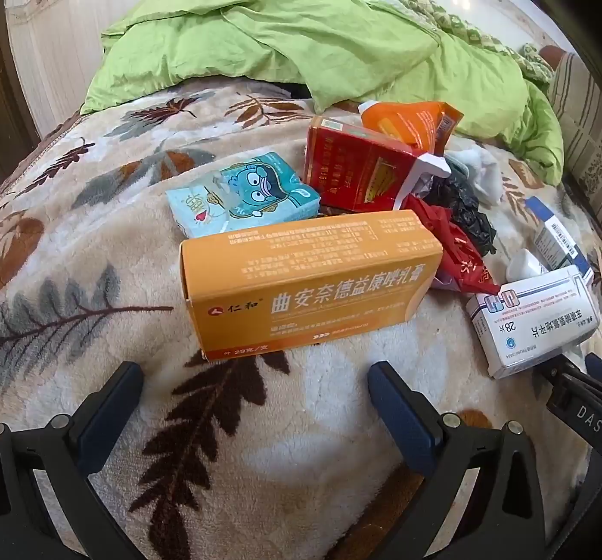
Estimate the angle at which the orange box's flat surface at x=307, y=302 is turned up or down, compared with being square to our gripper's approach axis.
34° down
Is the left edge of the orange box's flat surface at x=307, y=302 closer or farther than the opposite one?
Closer
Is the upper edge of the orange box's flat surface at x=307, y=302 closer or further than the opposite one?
Closer
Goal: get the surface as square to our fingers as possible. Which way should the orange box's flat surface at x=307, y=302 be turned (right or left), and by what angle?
Turn it 13° left
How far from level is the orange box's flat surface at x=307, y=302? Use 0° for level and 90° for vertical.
84°
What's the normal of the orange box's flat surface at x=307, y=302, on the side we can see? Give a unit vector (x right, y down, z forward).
[0.31, 0.73, -0.62]
